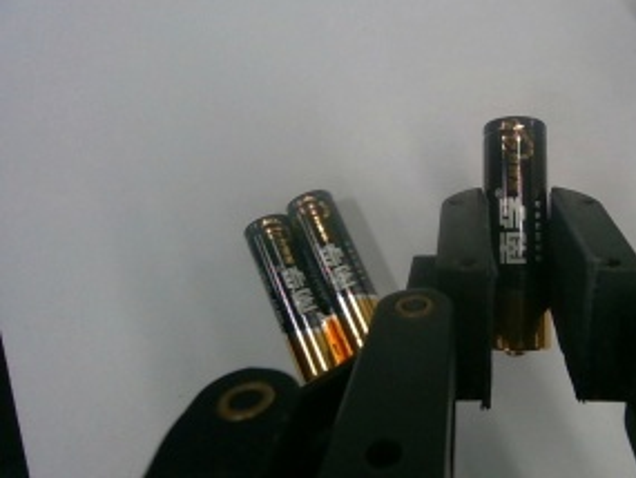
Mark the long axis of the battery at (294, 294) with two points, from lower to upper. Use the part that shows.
(329, 370) and (259, 218)
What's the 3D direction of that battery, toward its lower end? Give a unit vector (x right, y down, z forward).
[0.40, 0.85, -0.33]
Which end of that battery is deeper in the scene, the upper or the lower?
upper
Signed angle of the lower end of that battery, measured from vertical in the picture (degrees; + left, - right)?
-25
